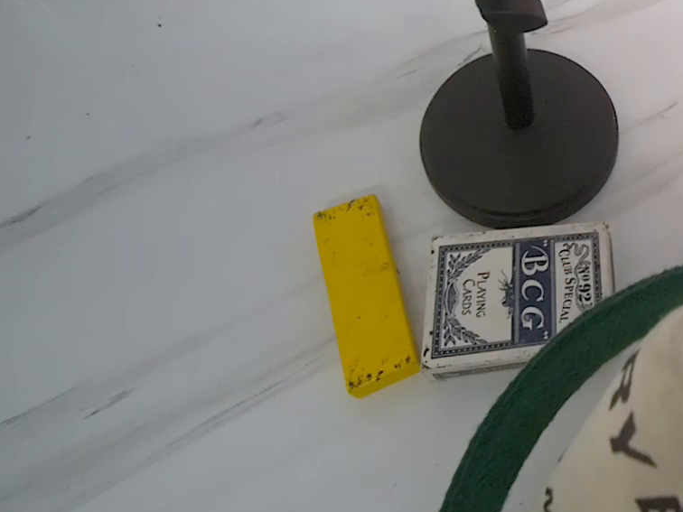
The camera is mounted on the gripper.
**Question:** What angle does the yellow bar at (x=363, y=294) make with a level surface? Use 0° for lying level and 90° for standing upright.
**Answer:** 1°

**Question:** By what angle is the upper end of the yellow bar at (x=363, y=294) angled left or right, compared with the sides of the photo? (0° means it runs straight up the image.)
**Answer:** left by 11°

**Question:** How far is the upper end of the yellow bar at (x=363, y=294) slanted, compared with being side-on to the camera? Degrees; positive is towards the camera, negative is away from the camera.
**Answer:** -23

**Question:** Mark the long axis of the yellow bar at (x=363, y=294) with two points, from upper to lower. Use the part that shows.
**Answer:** (x=345, y=200) and (x=381, y=390)

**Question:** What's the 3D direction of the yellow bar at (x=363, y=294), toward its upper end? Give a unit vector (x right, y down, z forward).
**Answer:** [-0.19, -0.88, 0.43]

